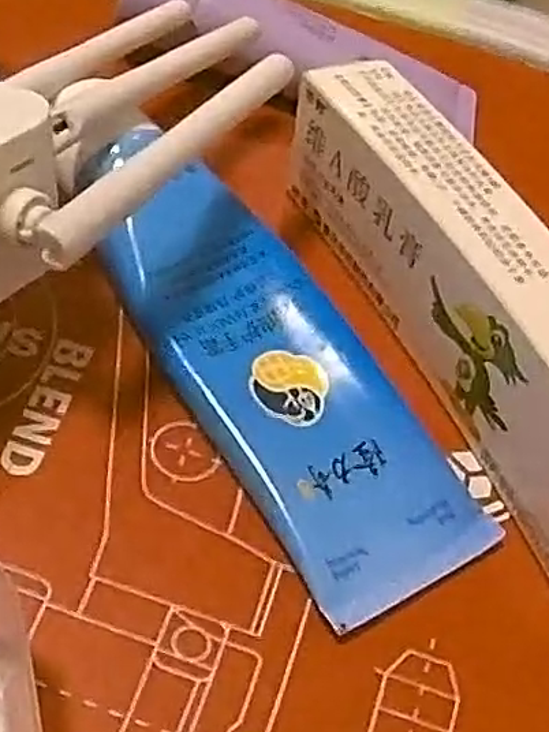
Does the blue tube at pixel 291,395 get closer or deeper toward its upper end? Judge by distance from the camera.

deeper

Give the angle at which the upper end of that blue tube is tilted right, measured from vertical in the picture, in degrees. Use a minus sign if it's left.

-36

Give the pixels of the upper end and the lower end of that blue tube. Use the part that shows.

143,202 and 425,596

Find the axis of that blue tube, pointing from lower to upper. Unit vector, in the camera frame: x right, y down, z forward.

x=-0.57, y=-0.77, z=0.30

